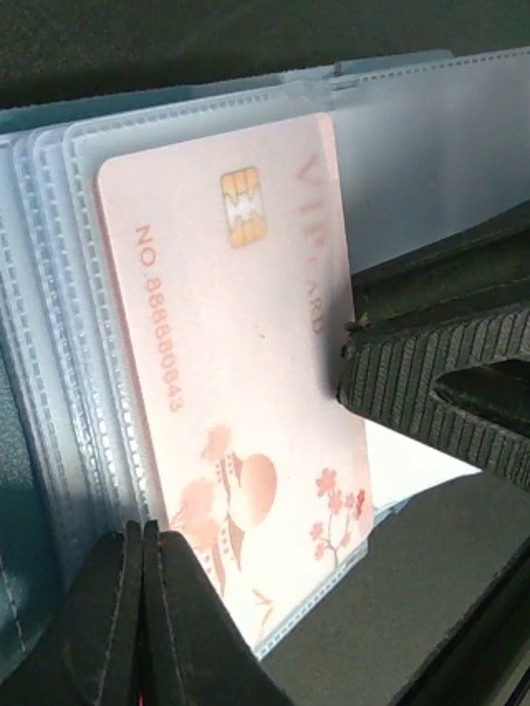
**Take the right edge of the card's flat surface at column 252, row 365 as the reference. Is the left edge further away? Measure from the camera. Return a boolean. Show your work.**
Normal (right, down, forward): (0.79, 0.09, -0.60)
Result: false

